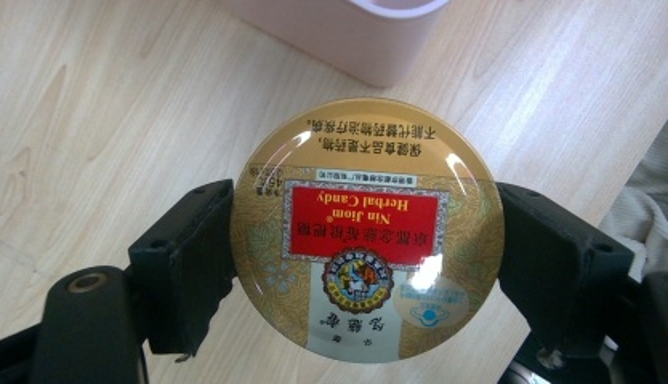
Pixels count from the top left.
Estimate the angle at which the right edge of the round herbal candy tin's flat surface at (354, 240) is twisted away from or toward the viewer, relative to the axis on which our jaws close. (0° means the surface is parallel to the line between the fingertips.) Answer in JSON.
{"direction": "toward", "degrees": 4}
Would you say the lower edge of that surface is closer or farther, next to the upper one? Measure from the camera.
Farther
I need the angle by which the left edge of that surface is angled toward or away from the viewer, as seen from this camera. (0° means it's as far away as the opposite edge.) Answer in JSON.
{"direction": "none", "degrees": 0}
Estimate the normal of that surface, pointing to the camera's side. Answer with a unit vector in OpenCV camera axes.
(-0.06, 0.12, -0.99)
